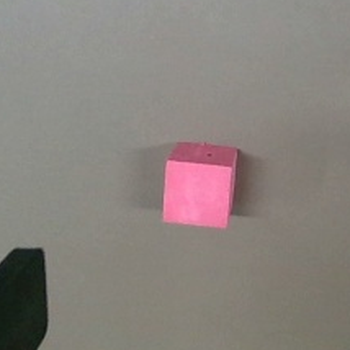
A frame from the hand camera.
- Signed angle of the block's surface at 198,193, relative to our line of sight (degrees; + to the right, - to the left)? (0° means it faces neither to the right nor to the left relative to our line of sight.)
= -8
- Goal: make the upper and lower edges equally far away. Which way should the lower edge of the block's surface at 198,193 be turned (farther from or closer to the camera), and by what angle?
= turn it closer to the camera by 20°
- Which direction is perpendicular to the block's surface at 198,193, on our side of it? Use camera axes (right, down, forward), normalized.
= x=-0.17, y=0.31, z=-0.93
